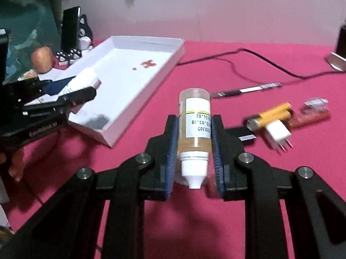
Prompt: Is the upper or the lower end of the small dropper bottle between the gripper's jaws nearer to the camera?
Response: Lower

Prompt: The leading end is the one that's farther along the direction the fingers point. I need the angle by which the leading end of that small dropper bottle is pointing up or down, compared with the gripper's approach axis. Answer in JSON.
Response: {"direction": "up", "degrees": 37}

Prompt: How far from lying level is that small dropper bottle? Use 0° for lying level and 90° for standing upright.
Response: 18 deg

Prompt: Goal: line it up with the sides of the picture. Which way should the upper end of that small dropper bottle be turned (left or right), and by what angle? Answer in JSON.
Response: {"turn": "left", "degrees": 1}

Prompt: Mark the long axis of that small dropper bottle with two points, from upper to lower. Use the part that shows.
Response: (195,88) and (193,188)

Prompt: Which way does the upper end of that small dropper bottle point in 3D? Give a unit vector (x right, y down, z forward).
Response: (0.07, -0.94, 0.34)

